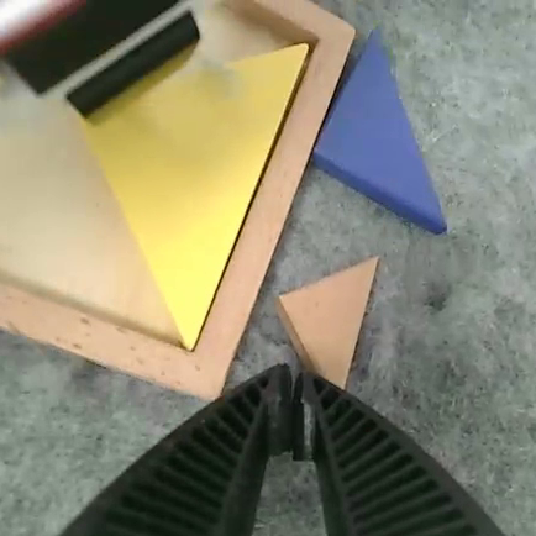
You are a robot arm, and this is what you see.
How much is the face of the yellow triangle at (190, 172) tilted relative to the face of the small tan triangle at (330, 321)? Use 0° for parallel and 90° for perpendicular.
3°
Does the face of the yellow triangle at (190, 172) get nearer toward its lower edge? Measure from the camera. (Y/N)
Y
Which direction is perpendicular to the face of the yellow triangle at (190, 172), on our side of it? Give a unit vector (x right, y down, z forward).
[0.22, -0.19, -0.96]
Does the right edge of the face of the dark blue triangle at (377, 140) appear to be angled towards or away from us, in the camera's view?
Away from us
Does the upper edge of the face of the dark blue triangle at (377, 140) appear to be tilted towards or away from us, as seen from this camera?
Away from us
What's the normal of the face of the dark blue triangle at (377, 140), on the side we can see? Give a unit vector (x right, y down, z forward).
[0.20, -0.24, -0.95]
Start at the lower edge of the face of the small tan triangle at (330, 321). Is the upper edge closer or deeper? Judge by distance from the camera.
Deeper
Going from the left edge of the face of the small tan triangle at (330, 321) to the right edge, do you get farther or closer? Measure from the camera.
Farther
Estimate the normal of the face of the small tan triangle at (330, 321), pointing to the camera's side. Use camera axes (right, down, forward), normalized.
[0.25, -0.23, -0.94]
